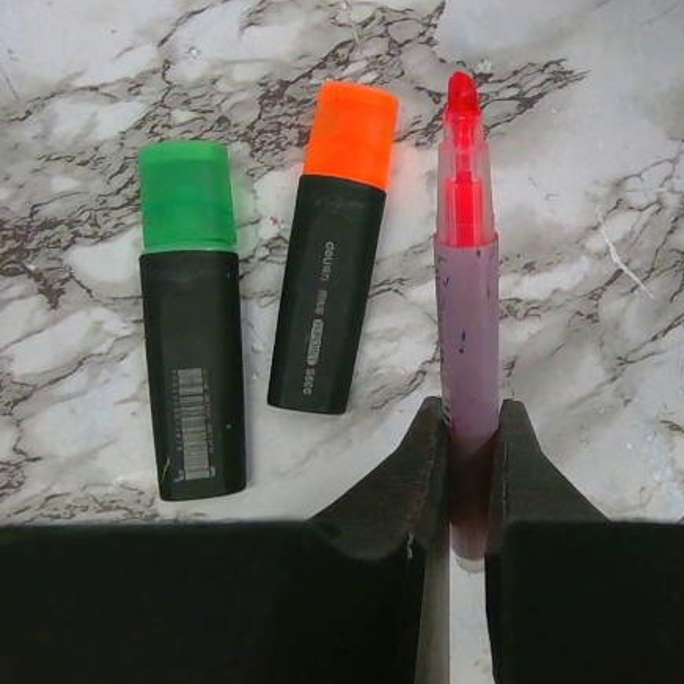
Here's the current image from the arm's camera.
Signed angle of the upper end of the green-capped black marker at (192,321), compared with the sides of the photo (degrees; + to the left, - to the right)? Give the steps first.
Ends: upper (182,140); lower (203,498)
Result: 3

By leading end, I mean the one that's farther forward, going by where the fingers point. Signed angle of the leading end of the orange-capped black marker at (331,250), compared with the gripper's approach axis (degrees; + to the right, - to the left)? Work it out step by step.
Ends: upper (358,83); lower (306,411)
Axis, lower to upper (right, down, forward): x=0.14, y=-0.99, z=0.04
Fingers: x=0.17, y=-0.77, z=0.61
Result: 9

